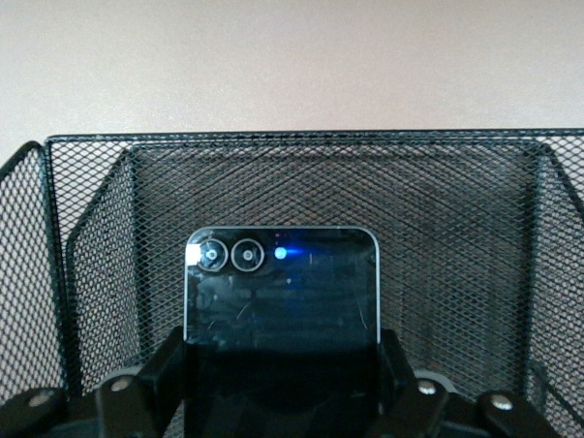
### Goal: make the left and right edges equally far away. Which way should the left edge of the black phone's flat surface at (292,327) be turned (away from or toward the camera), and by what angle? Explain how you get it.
Normal (right, down, forward): (-0.03, 0.01, -1.00)
Result: turn it 2° toward the camera

